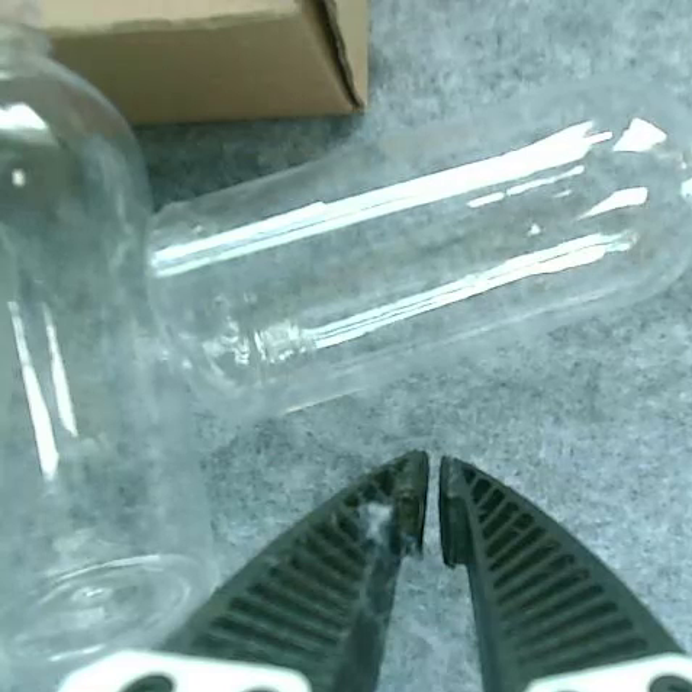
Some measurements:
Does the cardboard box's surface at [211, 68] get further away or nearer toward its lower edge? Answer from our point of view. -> Further away
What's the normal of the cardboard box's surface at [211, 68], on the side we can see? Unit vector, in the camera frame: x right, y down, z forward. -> x=0.06, y=1.00, z=-0.05
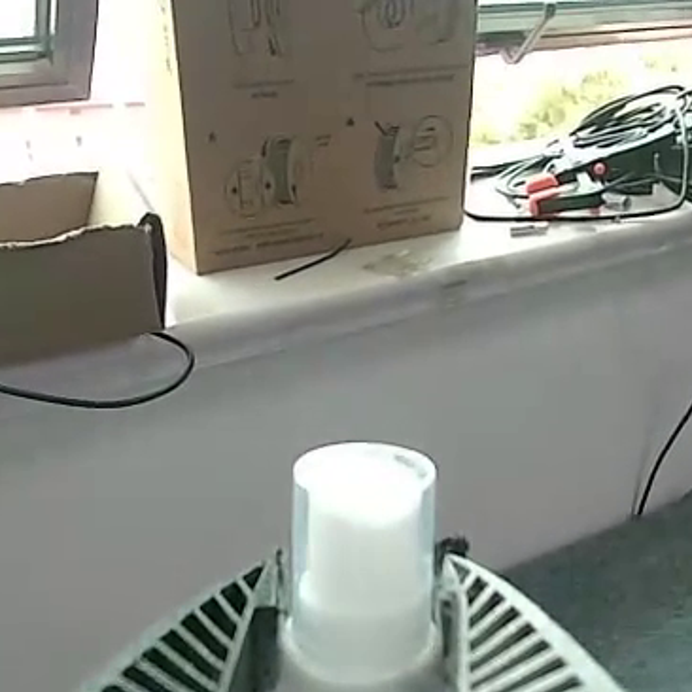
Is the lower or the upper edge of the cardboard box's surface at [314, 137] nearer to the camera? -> Upper
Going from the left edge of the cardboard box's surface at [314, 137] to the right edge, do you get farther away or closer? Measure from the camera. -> Farther away
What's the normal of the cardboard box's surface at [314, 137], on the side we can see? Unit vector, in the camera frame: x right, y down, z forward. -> x=0.48, y=0.35, z=-0.80
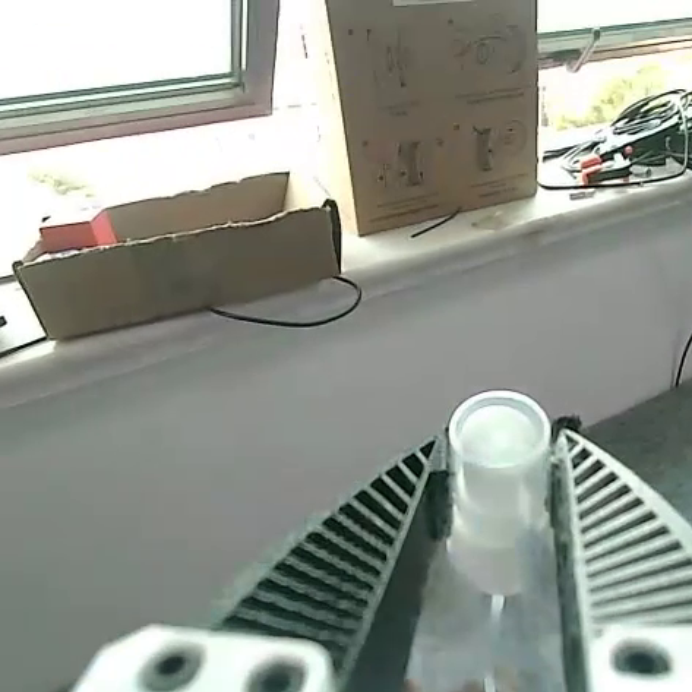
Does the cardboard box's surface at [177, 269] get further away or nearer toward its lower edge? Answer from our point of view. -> Further away
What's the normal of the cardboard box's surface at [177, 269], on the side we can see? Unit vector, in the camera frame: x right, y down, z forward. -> x=0.24, y=0.53, z=-0.81
